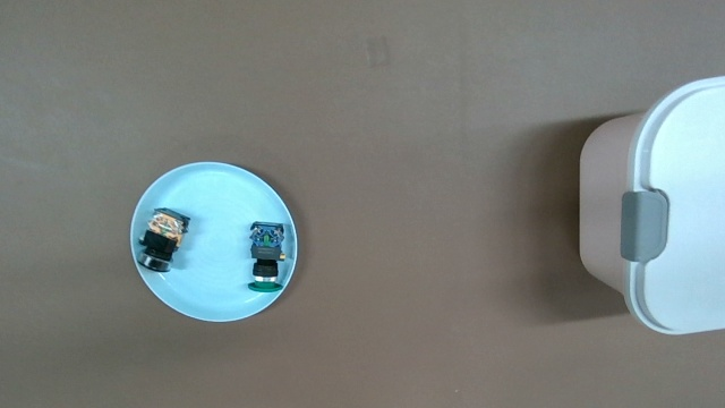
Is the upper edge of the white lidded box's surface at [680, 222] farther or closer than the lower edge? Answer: Closer.
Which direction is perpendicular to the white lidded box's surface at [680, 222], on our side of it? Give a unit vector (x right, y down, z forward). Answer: x=0.07, y=0.09, z=-0.99
